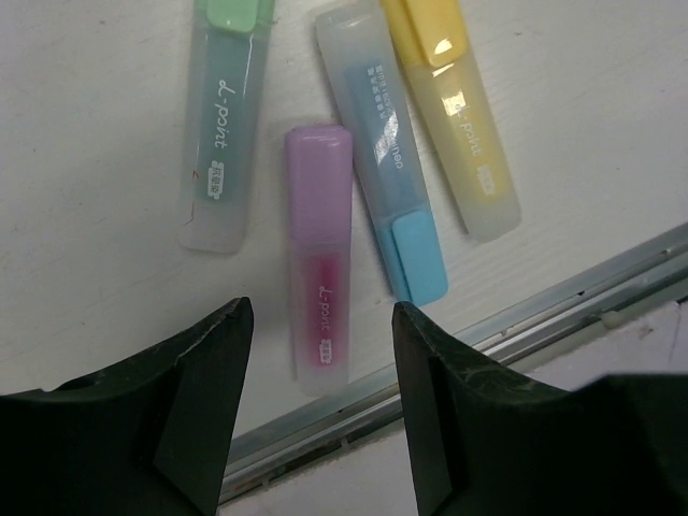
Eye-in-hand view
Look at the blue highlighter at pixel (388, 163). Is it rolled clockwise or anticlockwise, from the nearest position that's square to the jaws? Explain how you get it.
Ends: upper (347, 4); lower (425, 305)
Axis, lower to upper (right, down, forward): (-0.29, -0.88, -0.37)
Fingers: (0.00, -0.77, 0.64)
Result: anticlockwise
